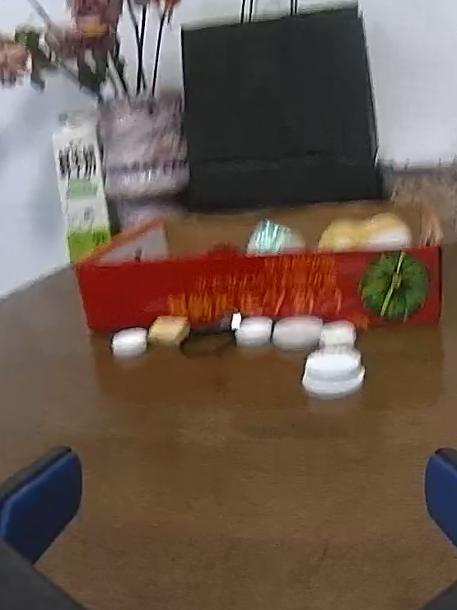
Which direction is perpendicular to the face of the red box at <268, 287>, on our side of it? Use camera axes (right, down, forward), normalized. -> x=-0.24, y=0.35, z=-0.90
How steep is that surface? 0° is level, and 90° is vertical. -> 87°
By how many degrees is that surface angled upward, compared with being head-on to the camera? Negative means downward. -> -20
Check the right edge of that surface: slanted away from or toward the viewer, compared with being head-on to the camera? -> Toward the viewer
